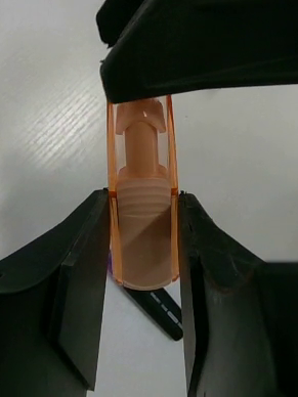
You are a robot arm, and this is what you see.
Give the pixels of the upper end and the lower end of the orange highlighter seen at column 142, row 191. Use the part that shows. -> column 140, row 97 and column 145, row 290
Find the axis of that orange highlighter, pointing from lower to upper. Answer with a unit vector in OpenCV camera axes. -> x=-0.02, y=-0.91, z=-0.41
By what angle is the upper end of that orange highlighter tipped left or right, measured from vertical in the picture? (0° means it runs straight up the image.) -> 1° left
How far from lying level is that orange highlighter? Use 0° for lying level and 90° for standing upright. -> 29°
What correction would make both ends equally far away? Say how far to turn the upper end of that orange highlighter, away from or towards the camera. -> turn it 25° away from the camera
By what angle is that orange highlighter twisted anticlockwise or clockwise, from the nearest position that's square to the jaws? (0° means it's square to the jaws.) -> 0°
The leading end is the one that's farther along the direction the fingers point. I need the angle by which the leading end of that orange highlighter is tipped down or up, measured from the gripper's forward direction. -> 58° up
